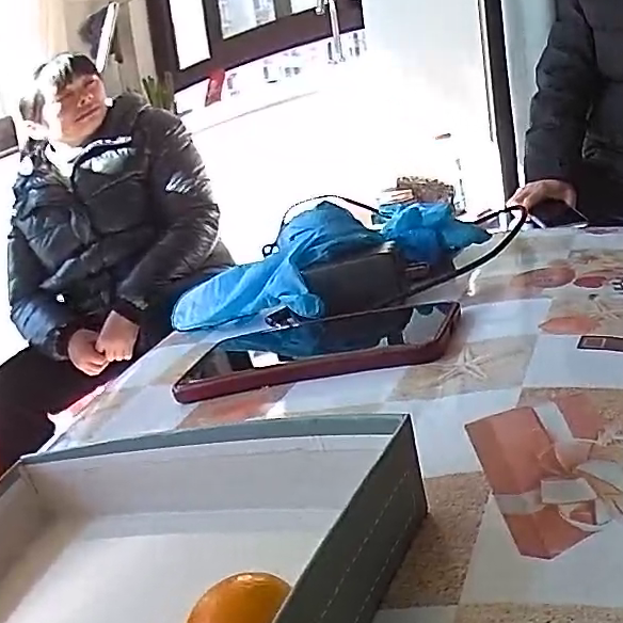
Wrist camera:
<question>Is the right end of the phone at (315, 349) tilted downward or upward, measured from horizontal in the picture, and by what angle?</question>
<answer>11° up</answer>
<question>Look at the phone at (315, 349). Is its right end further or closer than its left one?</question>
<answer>closer</answer>
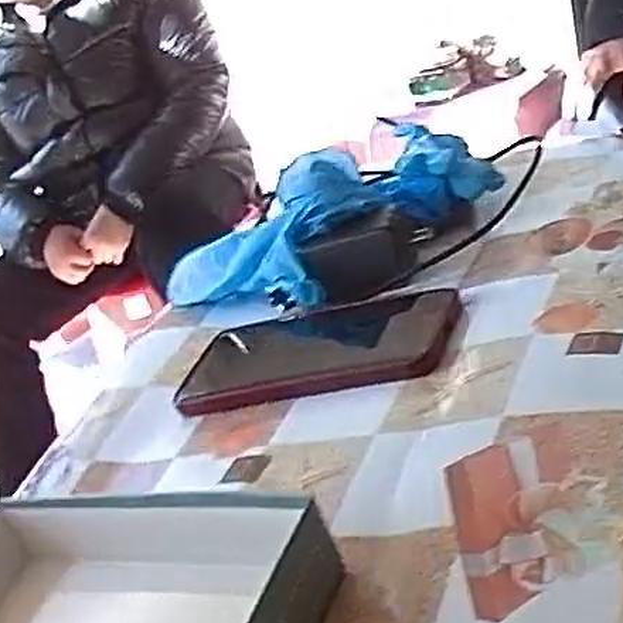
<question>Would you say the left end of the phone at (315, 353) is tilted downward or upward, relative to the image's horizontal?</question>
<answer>down</answer>
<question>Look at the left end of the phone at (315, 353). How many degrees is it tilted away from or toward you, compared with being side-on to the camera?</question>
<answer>25° away</answer>
